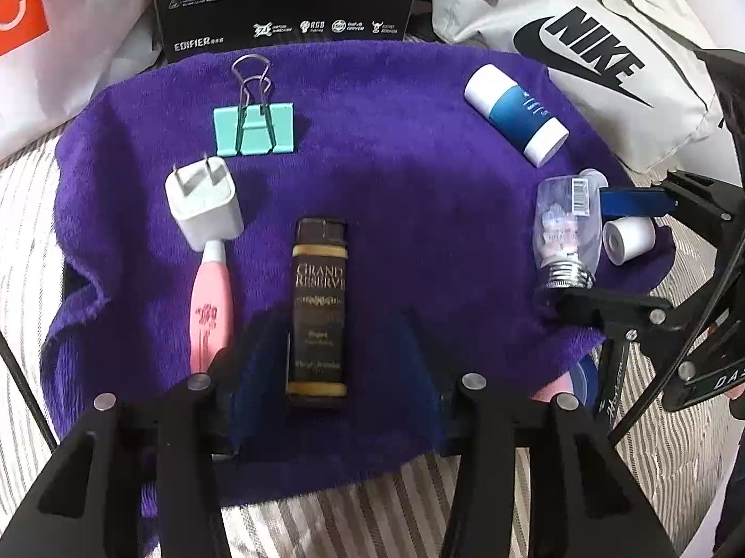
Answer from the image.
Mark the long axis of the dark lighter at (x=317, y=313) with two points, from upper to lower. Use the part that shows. (x=320, y=217) and (x=315, y=408)
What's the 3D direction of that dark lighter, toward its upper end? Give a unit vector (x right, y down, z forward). [-0.04, -0.93, 0.36]
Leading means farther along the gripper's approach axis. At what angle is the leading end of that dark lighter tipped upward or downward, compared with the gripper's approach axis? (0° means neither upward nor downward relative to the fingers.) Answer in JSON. {"direction": "up", "degrees": 46}
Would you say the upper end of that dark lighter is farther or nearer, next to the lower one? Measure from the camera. Farther
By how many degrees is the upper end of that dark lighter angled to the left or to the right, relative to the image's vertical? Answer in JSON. {"direction": "right", "degrees": 1}
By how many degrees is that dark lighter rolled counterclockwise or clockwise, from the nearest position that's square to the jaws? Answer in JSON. {"direction": "none", "degrees": 0}
